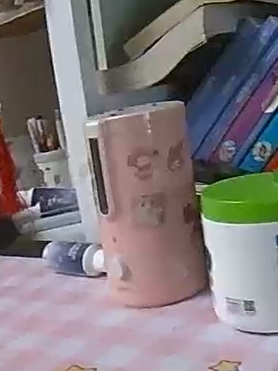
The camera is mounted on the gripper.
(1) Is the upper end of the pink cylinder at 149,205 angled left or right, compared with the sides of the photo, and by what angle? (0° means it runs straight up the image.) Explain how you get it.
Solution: Ends: upper 137,105; lower 163,305
Result: Left by 7°.
